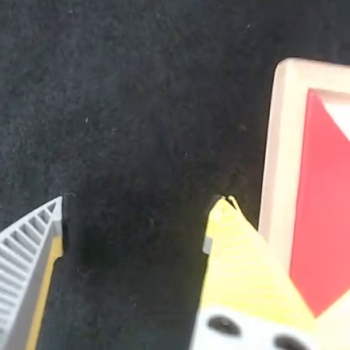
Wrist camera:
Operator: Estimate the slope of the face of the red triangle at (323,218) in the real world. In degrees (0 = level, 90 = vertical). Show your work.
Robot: Normal (right, down, forward): [0.29, -0.02, -0.96]
Up: [0.29, 0.02, -0.96]
Result: 2 degrees.
